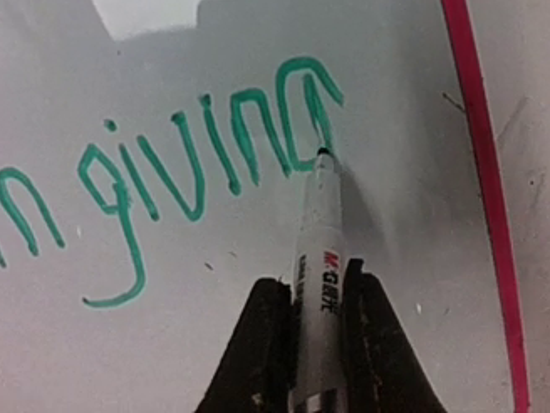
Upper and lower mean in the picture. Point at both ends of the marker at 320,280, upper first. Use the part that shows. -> 325,148 and 314,412
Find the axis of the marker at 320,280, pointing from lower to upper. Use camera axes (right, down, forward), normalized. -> x=0.10, y=-0.43, z=0.90
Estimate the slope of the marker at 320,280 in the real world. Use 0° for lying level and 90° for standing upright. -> 41°
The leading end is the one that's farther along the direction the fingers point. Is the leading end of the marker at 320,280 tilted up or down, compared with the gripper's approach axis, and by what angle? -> down by 20°
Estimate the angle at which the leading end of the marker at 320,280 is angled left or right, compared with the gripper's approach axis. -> right by 2°
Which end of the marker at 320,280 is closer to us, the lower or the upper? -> lower
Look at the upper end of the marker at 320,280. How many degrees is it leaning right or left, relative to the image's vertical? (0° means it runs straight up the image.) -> right by 2°
